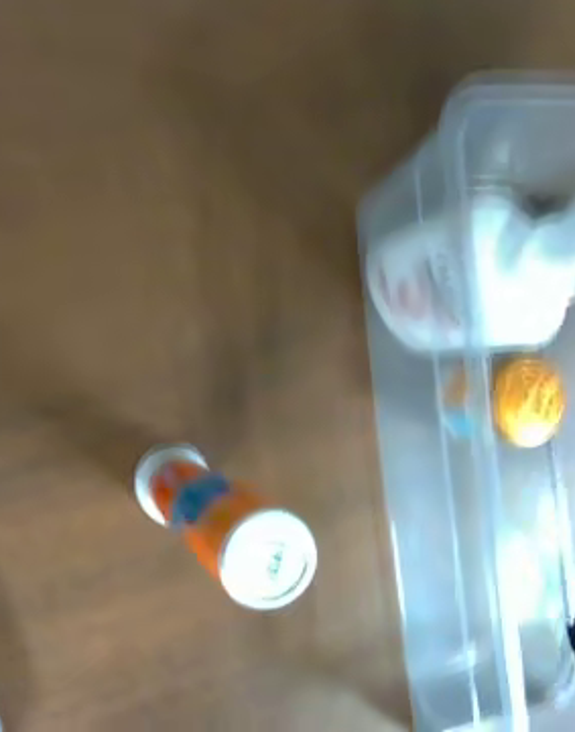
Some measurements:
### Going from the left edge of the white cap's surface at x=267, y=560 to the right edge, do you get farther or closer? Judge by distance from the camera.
farther

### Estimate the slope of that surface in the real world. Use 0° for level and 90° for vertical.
5°

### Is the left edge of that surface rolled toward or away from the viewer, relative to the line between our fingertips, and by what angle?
toward by 19°

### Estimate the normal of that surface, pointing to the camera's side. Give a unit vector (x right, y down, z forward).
(0.36, 0.05, -0.93)

